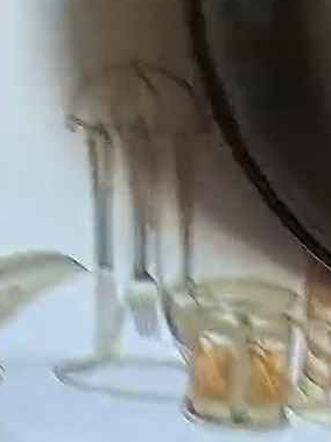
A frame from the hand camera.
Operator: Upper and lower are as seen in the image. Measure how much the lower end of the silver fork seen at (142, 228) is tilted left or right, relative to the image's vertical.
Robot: right by 1 degree
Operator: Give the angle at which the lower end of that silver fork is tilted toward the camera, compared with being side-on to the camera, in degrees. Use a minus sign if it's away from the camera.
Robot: -6
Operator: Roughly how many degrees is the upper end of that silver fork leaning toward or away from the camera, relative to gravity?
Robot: 0 degrees
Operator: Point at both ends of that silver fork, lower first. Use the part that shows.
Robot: (142, 337) and (138, 120)
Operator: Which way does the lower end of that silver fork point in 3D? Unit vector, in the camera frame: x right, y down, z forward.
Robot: x=-0.04, y=1.00, z=0.08
